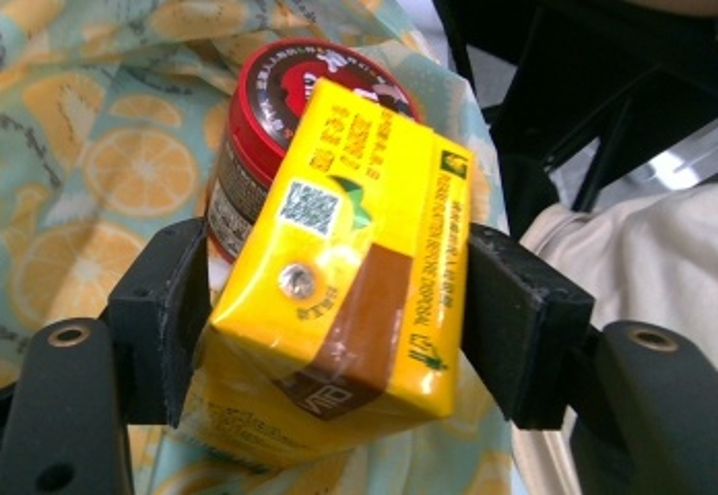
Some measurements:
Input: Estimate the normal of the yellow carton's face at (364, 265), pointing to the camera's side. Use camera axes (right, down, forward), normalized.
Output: x=0.44, y=-0.45, z=-0.77
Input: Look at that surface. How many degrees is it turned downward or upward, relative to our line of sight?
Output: 28 degrees up
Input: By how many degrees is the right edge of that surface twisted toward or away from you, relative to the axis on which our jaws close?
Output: 18 degrees away
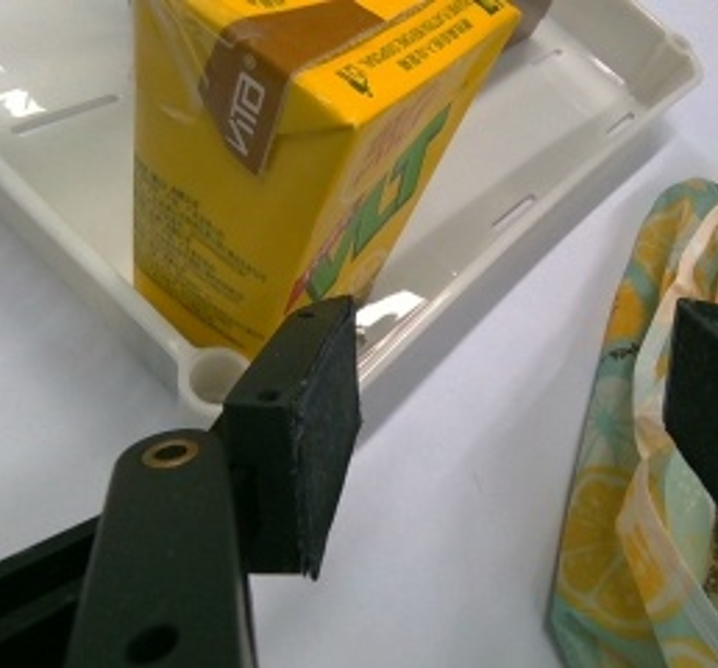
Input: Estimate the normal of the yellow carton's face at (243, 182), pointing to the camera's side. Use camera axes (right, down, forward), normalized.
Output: x=-0.51, y=0.61, z=-0.61
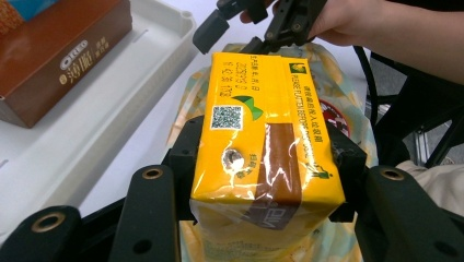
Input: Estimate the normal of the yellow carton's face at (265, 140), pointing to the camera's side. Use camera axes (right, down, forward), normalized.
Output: x=0.06, y=-0.57, z=-0.82
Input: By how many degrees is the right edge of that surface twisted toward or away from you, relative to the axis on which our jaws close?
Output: 4 degrees away
